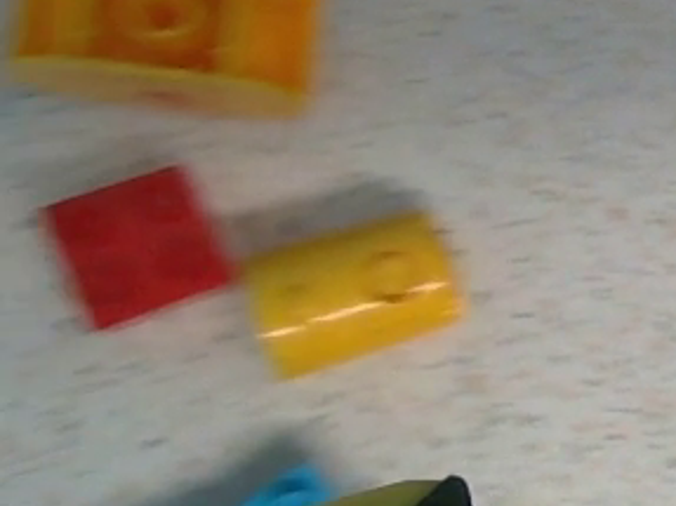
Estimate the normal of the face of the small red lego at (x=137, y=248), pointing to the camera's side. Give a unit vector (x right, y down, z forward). x=0.05, y=-0.09, z=-0.99
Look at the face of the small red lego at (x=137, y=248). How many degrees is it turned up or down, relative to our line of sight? up by 6 deg
